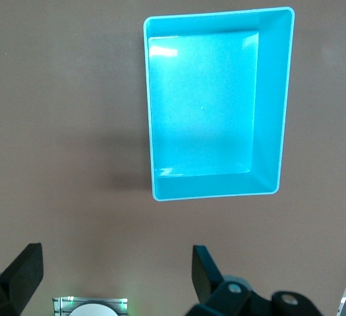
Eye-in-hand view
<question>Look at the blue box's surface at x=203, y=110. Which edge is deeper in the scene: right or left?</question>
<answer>right</answer>
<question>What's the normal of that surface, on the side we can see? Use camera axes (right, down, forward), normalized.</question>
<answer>(0.13, 0.26, -0.96)</answer>
